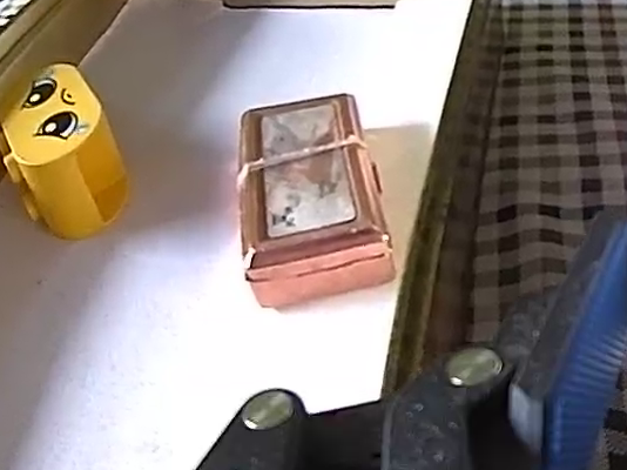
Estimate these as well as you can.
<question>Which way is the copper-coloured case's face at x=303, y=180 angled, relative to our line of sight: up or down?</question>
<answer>Up.</answer>
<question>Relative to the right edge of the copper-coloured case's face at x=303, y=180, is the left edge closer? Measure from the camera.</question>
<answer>No.</answer>
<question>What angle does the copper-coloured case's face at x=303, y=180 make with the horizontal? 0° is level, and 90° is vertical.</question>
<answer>2°.</answer>
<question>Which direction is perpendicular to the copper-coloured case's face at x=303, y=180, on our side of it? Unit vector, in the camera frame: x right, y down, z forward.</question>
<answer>(-0.22, -0.72, -0.66)</answer>
